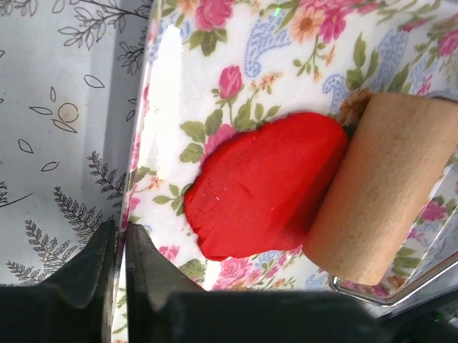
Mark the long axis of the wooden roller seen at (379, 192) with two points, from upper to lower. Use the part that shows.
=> (428, 97) and (336, 275)
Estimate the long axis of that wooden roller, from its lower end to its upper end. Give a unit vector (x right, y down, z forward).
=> [0.32, -0.93, -0.17]
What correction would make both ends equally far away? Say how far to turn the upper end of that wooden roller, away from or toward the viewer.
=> turn it away from the viewer by 6°
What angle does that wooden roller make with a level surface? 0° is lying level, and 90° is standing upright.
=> 5°
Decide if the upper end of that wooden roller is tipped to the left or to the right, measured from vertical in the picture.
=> to the right
